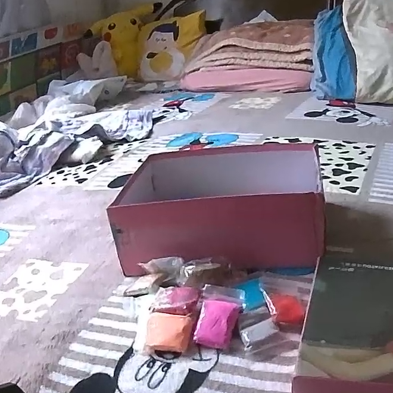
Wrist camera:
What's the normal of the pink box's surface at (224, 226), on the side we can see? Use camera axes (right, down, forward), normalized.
[-0.19, 0.39, -0.90]
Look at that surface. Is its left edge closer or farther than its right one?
farther
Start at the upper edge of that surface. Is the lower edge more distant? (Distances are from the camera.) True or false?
true
